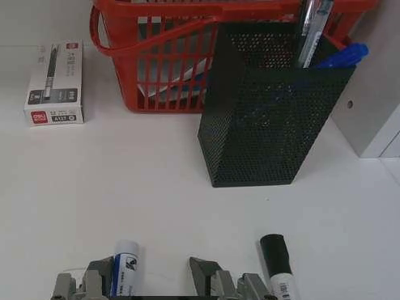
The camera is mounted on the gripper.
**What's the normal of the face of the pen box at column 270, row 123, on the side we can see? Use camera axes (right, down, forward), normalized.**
x=0.17, y=0.68, z=-0.71

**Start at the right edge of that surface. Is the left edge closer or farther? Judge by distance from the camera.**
Closer.

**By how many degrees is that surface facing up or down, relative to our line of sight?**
42° down.

